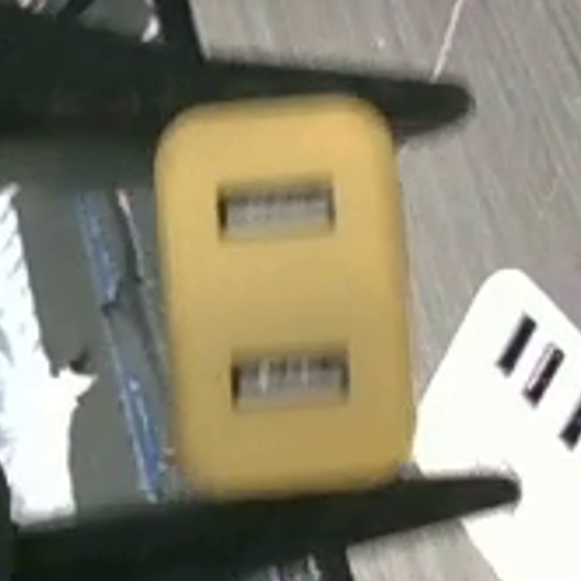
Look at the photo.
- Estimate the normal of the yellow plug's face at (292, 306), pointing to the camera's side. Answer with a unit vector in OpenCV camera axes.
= [-0.07, -0.06, -1.00]
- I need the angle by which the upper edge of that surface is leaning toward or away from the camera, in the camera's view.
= Away from the camera by 3°
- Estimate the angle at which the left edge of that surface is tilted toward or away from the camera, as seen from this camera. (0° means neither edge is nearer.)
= Away from the camera by 4°
